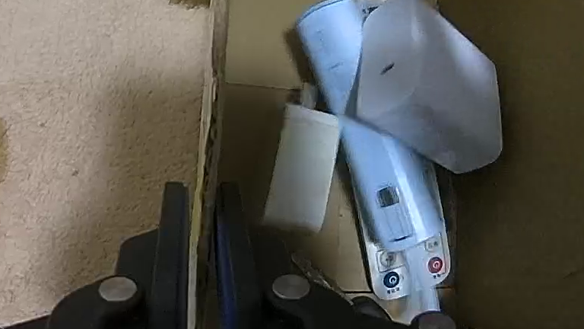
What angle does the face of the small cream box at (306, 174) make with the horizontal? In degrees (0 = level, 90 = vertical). 4 degrees
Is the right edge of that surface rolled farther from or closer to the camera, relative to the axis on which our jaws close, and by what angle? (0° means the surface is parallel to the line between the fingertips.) 3 degrees farther
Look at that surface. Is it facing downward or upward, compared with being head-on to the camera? Up
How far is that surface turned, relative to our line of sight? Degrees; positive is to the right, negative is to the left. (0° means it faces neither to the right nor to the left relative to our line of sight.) 17
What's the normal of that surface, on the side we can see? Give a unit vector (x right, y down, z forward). (0.26, -0.18, -0.95)
